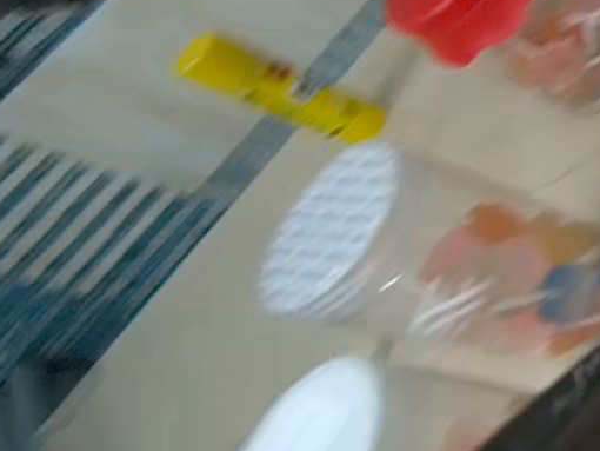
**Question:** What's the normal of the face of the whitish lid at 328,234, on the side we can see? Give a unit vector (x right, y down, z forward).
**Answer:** x=-0.82, y=-0.38, z=-0.43

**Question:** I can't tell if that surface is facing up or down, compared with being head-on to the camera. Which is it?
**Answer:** up

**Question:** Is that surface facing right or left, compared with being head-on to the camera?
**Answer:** left

